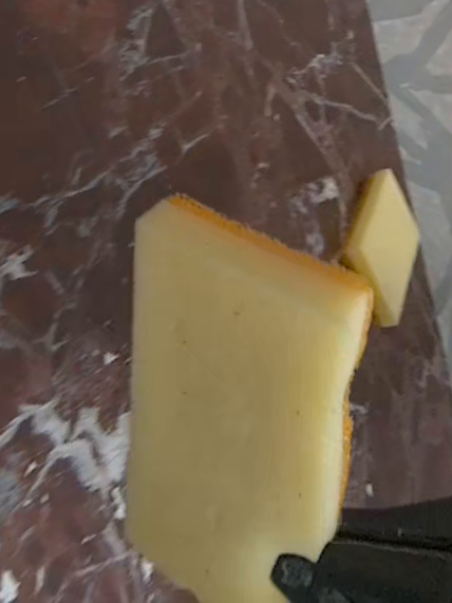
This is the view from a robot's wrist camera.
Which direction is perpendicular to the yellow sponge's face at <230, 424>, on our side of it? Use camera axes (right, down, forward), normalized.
[-0.47, 0.52, -0.72]

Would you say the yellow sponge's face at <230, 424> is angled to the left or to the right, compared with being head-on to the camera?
Left.

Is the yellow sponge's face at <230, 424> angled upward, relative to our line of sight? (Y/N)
N

